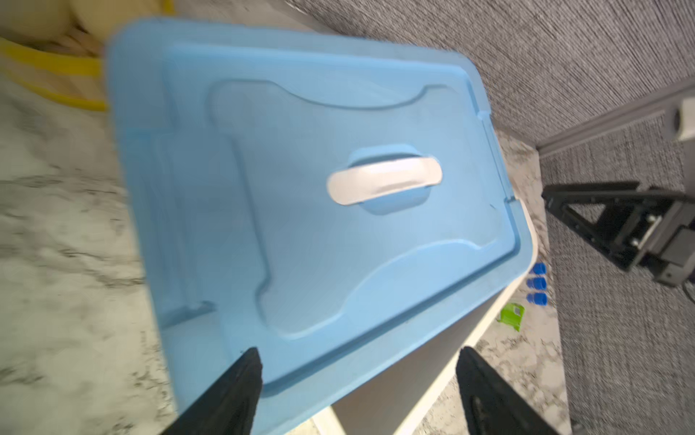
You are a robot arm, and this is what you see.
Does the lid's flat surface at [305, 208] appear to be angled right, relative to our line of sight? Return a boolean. true
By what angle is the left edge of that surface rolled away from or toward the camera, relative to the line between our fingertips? 26° toward
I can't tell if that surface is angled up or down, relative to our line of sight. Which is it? up
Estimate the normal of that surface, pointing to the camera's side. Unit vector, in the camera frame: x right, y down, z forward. [0.42, -0.21, -0.89]
